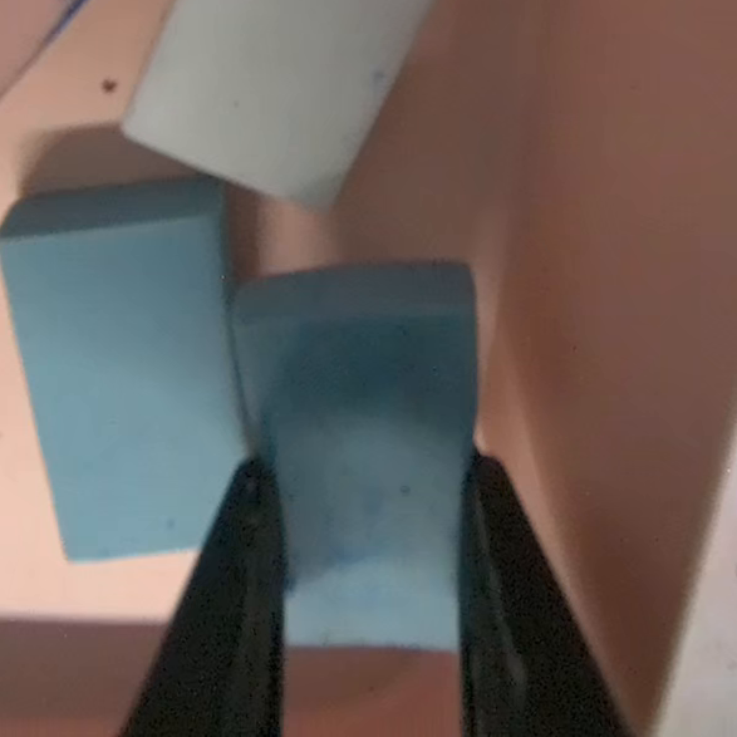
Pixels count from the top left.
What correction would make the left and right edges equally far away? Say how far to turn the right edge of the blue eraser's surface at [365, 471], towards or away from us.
turn it towards us by 2°

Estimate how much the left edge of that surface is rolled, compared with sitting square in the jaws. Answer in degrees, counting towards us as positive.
1

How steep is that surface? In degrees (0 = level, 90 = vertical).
5°

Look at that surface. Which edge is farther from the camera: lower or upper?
the lower edge

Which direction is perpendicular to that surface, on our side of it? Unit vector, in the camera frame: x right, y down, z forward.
[0.04, 0.62, -0.79]

